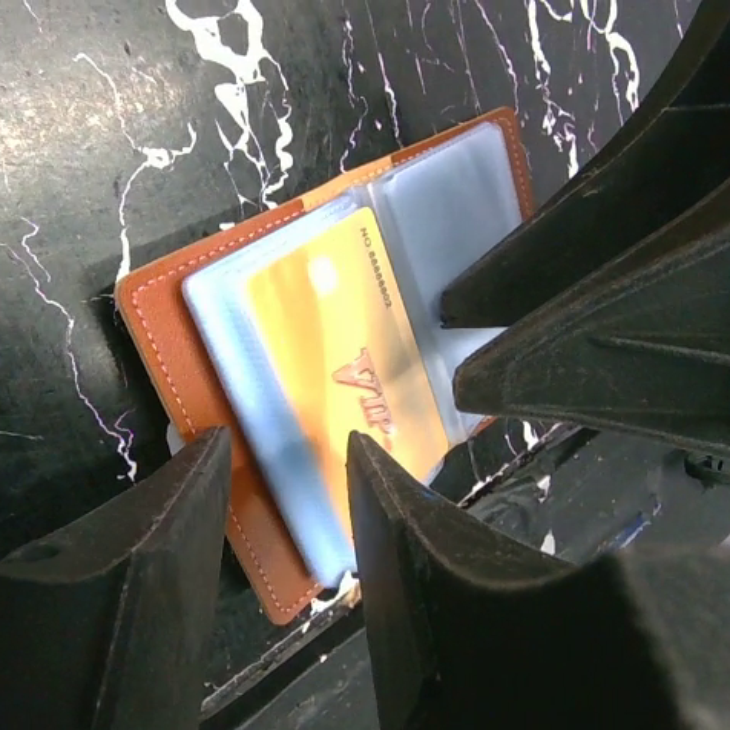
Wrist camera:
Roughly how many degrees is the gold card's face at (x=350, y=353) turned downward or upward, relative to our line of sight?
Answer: downward by 1°
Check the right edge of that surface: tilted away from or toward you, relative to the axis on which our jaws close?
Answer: away from me
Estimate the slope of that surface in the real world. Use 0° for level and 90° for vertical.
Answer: 8°
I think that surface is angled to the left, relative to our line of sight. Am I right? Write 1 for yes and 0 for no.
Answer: 0
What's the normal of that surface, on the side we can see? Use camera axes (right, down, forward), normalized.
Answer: x=0.71, y=0.02, z=-0.70
